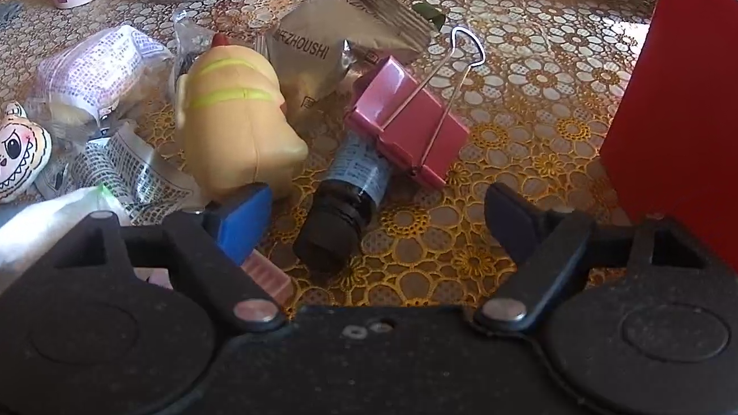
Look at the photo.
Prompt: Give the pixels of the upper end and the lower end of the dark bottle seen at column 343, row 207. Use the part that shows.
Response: column 373, row 141 and column 314, row 272

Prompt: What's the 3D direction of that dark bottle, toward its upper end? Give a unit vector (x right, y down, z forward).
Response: (0.35, -0.84, 0.42)

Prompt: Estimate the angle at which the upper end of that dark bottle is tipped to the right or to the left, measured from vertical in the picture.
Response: to the right by 24°

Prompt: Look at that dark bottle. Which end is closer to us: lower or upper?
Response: the lower end

